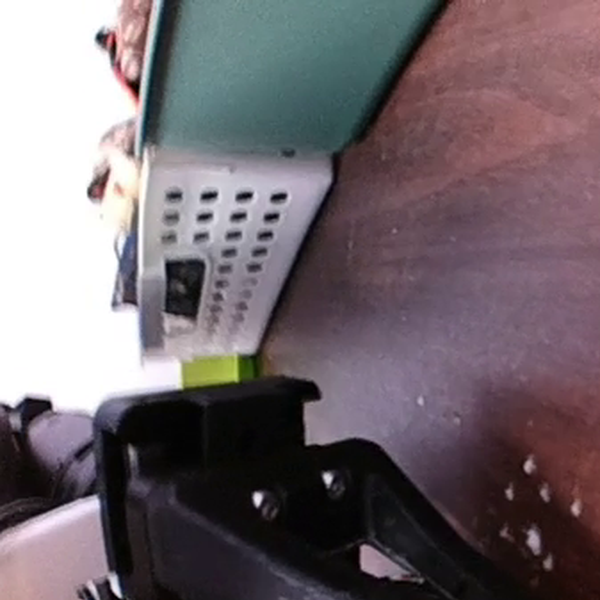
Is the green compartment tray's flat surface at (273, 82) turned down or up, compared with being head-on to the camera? down
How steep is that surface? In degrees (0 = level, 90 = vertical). 84 degrees
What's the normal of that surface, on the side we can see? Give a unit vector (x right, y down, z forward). (0.15, 0.89, -0.43)
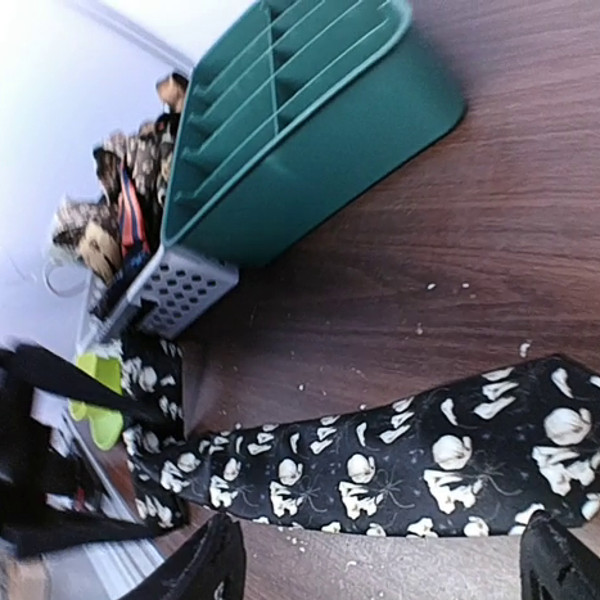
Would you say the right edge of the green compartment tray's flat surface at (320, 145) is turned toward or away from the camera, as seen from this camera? away from the camera
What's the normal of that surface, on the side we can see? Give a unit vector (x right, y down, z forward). (0.19, 0.86, -0.48)
